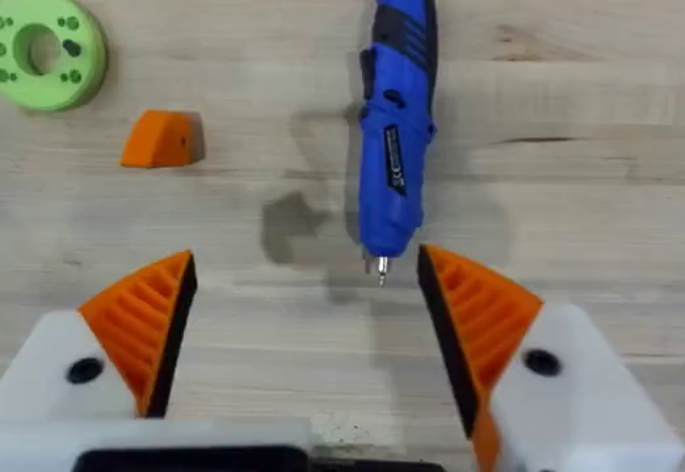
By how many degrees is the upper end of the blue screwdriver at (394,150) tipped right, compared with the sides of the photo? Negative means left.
5
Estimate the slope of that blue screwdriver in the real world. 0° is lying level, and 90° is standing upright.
3°
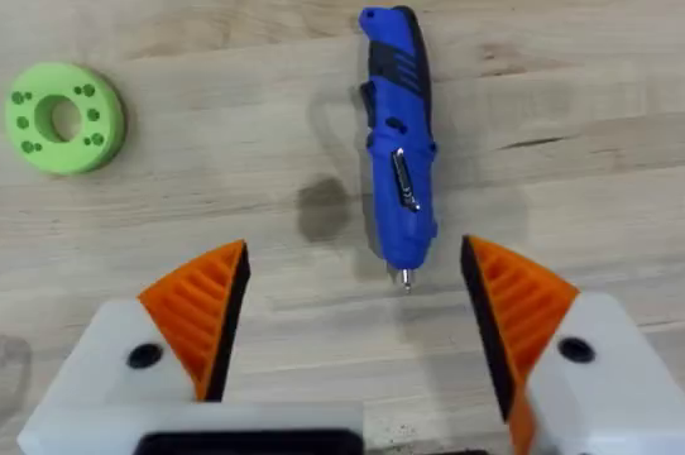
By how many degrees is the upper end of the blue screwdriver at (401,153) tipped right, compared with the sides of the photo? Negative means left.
-3
